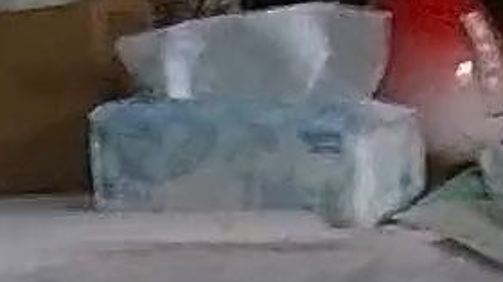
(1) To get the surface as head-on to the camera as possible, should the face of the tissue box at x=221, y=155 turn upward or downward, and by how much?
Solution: Turn it down by 8 degrees.
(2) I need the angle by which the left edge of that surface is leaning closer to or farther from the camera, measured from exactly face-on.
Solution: Farther by 26 degrees.
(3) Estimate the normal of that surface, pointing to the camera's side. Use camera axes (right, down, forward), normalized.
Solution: x=-0.40, y=-0.15, z=-0.90
